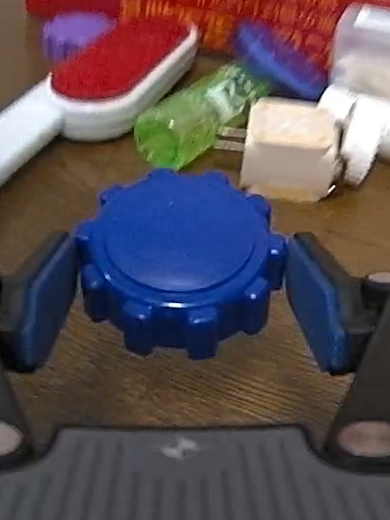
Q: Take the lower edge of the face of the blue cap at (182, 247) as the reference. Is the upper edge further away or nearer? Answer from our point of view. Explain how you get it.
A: Normal (right, down, forward): [0.03, -0.63, -0.78]
Result: further away
